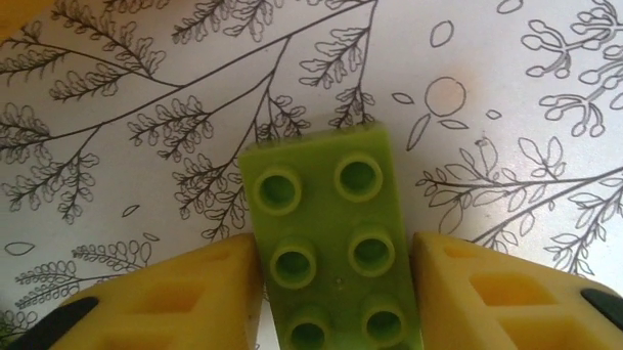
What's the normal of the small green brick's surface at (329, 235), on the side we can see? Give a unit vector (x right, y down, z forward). [-0.06, 0.32, -0.95]
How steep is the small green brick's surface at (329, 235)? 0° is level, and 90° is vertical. 1 deg
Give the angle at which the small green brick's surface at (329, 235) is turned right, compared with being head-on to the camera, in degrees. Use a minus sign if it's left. -1
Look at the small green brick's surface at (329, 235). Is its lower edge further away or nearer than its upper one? further away
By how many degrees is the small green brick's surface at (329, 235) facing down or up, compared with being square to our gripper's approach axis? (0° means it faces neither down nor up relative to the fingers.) up by 17 deg
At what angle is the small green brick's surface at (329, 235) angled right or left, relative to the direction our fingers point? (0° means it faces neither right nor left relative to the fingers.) 0 deg
